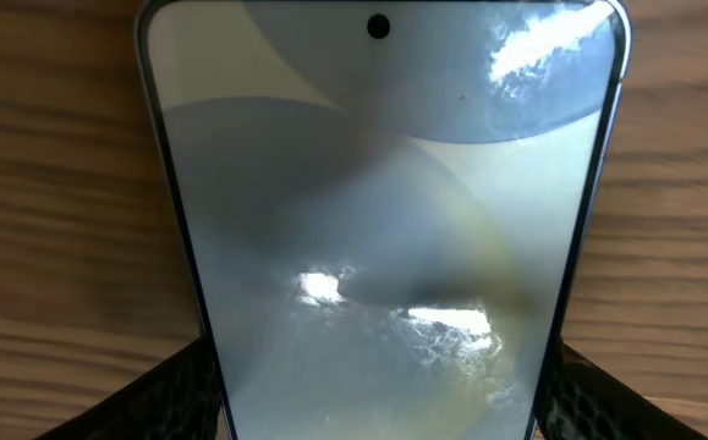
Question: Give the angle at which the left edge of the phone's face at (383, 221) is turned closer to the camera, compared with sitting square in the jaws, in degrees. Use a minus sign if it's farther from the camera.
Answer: -1

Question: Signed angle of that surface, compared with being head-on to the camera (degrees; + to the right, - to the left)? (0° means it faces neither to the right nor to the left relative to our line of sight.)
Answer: -2

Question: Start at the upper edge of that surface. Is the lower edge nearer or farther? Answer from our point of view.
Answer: farther

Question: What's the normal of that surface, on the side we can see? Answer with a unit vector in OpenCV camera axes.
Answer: (-0.10, 0.38, -0.92)

